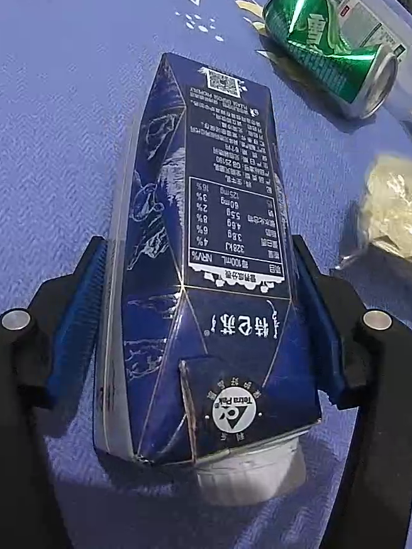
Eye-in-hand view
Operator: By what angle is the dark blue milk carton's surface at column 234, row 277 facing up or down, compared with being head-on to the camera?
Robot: Up by 20 degrees.
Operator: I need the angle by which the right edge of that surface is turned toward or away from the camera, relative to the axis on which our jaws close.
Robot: Away by 22 degrees.
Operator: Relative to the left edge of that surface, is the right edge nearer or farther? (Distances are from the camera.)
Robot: Farther.
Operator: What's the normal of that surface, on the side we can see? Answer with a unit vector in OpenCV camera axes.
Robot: (0.40, -0.31, -0.86)
